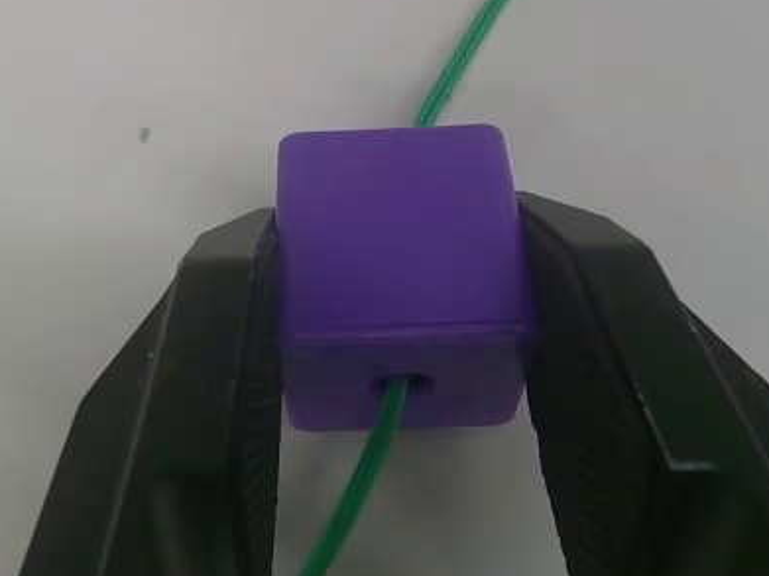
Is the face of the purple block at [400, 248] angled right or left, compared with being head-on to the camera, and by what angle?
1° right
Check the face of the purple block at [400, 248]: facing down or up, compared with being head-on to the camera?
Up
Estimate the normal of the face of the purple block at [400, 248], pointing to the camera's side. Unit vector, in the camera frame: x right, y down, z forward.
[0.00, -0.41, -0.91]
